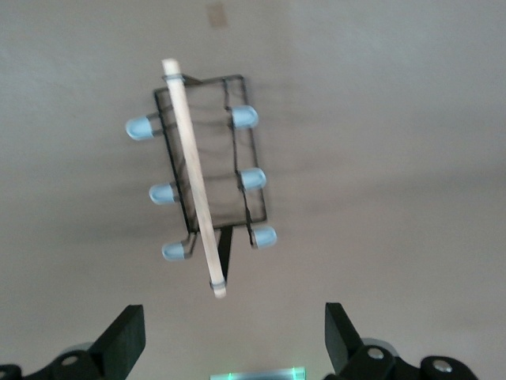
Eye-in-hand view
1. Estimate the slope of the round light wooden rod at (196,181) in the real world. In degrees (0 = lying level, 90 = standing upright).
1°
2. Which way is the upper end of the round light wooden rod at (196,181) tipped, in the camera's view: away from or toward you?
toward me
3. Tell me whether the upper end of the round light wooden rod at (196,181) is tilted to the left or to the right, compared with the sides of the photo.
to the left
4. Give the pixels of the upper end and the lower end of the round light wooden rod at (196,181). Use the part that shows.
(170,58) and (221,297)
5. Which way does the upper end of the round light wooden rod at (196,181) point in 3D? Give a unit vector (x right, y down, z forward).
(-0.15, -0.95, -0.27)
